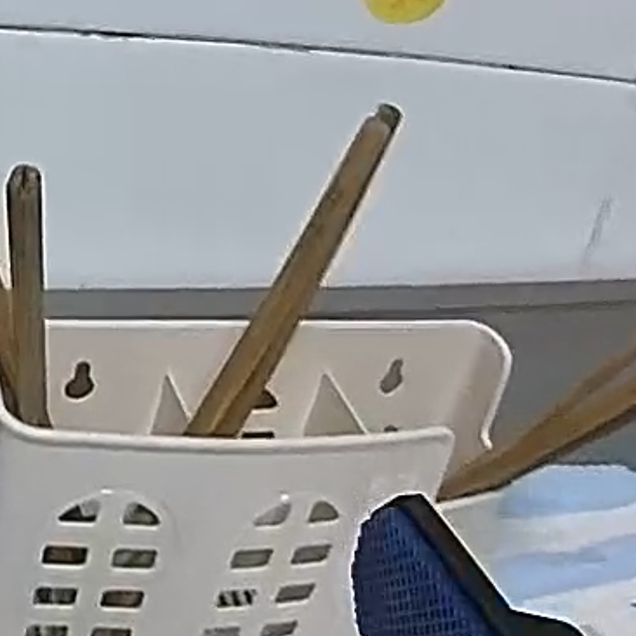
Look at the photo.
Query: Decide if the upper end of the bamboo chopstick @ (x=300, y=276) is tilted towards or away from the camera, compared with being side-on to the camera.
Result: towards the camera
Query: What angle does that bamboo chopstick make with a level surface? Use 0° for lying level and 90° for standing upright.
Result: 76°
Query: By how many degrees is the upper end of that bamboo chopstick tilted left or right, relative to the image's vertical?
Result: right by 29°
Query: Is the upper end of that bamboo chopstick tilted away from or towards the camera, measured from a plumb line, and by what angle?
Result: away from the camera by 3°
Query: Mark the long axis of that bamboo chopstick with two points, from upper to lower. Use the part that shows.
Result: (x=390, y=105) and (x=203, y=444)
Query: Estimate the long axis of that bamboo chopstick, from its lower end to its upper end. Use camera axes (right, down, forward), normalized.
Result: (0.47, -0.79, -0.39)
